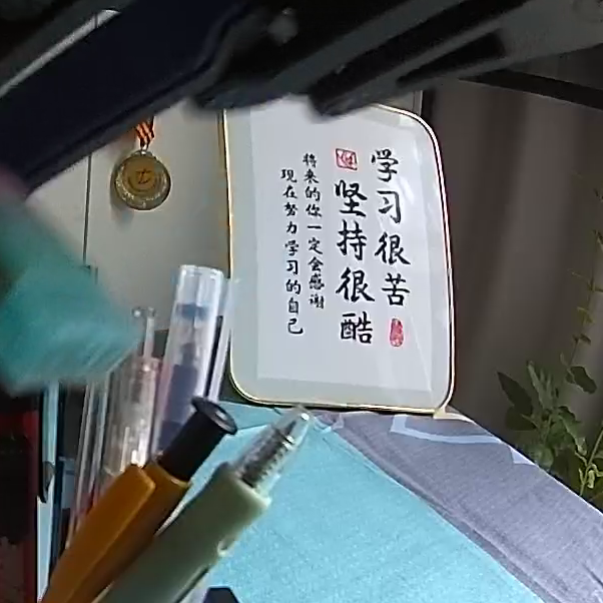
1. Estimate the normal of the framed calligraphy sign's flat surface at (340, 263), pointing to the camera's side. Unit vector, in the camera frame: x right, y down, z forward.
[0.43, -0.14, -0.89]
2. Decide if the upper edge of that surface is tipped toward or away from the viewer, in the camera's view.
Away from the viewer.
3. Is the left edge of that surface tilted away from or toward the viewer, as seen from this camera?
Toward the viewer.
